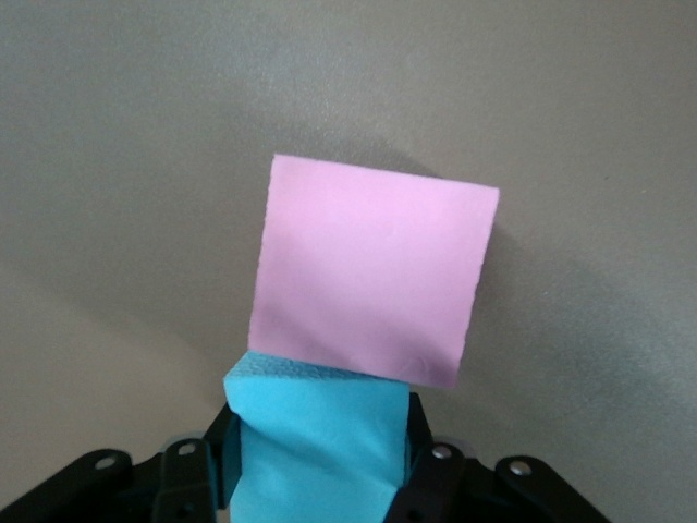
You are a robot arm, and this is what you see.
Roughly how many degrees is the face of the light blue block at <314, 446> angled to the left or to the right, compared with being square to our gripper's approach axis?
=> left by 6°
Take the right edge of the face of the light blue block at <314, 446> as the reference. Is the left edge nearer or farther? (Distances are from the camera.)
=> farther
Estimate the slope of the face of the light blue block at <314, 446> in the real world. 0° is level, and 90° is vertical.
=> 2°
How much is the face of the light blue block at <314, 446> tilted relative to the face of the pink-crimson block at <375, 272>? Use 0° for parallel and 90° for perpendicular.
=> 2°
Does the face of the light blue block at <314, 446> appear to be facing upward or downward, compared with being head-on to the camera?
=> down
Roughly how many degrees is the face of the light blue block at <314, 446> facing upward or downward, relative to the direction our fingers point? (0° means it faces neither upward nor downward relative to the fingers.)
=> down by 2°
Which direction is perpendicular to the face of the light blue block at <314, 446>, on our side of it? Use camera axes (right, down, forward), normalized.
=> x=-0.11, y=0.11, z=-0.99
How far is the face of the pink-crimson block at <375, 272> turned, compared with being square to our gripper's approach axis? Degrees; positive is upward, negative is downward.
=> -2
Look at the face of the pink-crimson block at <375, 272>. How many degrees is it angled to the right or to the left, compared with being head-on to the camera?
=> left by 4°
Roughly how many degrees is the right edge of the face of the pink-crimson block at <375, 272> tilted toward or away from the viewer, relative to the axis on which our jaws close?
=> toward by 7°
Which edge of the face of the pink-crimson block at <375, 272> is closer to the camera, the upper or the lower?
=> upper
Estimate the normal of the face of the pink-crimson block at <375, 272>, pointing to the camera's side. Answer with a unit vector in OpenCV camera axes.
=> x=-0.13, y=0.12, z=-0.98
